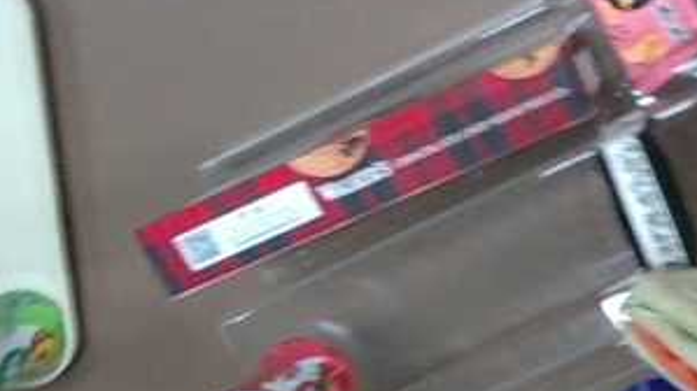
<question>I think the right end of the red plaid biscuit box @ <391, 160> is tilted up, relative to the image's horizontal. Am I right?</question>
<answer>yep</answer>
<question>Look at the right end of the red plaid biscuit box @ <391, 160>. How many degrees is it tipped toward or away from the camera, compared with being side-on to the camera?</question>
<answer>toward the camera by 23°</answer>
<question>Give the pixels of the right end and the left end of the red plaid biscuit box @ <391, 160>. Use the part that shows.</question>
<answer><596, 69> and <152, 267></answer>
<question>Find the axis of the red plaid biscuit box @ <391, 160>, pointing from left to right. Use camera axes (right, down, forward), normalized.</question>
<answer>[0.83, -0.38, -0.41]</answer>
